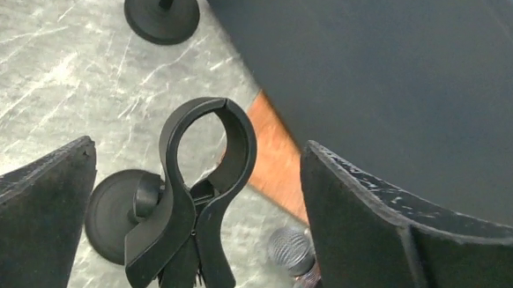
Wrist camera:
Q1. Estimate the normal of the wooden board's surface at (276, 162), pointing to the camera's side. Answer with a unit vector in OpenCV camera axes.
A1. (0.40, -0.21, -0.89)

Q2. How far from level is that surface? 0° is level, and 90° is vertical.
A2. 1 deg

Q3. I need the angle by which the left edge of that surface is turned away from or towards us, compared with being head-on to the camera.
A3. 27 deg towards

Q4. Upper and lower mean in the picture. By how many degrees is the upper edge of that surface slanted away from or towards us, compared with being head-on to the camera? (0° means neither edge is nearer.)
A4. 11 deg away

